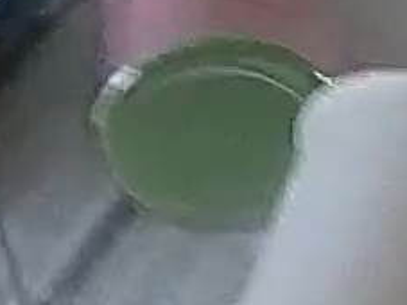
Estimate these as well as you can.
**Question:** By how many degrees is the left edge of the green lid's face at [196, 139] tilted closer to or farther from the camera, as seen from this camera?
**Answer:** Farther from the camera by 4 degrees.

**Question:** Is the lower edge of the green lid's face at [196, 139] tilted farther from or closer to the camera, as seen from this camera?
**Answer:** Farther from the camera.

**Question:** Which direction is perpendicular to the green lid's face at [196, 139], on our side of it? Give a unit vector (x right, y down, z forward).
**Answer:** x=-0.05, y=0.63, z=-0.78

